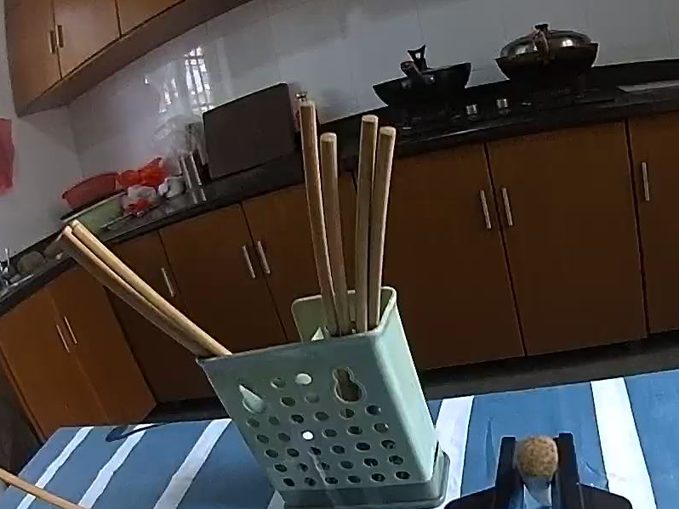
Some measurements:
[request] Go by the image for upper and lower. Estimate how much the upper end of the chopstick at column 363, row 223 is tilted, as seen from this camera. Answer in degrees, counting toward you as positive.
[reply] 36
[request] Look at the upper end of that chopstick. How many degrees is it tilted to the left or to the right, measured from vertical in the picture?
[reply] Right by 2 deg
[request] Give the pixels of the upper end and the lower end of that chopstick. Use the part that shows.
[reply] column 369, row 115 and column 362, row 331
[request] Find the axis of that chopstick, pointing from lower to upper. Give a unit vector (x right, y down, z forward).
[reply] [-0.02, -0.79, -0.61]
